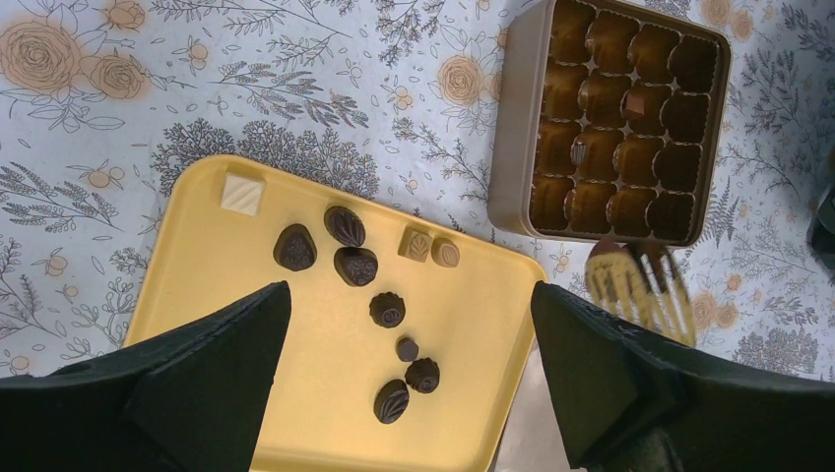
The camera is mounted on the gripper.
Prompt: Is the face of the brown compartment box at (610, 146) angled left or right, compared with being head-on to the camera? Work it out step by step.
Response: Normal (right, down, forward): x=0.25, y=0.11, z=-0.96
Result: Right.

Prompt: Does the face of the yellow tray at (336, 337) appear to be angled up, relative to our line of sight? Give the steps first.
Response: Normal (right, down, forward): x=0.31, y=0.12, z=-0.94
Result: No.

